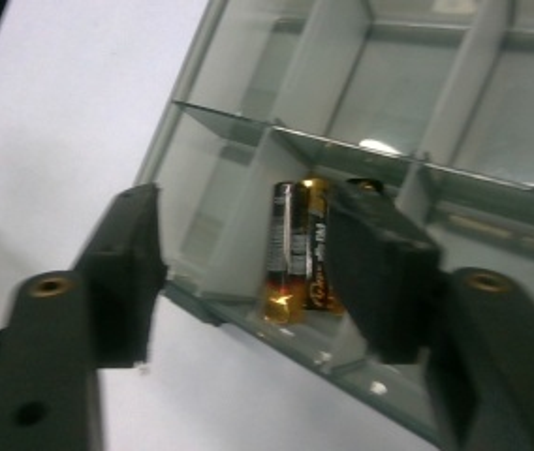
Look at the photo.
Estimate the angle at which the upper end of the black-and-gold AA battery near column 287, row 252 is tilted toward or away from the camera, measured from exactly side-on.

Away from the camera by 2 deg.

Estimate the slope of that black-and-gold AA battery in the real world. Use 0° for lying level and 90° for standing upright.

6 deg.

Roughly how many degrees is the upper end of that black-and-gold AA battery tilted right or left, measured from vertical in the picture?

Right by 2 deg.

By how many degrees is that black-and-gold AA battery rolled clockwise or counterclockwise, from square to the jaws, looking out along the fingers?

Clockwise by 2 deg.

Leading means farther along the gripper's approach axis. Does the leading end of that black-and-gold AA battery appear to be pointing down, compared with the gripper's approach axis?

No.

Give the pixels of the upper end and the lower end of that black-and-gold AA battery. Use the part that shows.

column 289, row 183 and column 285, row 323

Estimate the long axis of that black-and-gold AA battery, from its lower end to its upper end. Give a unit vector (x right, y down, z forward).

x=0.03, y=-1.00, z=0.09

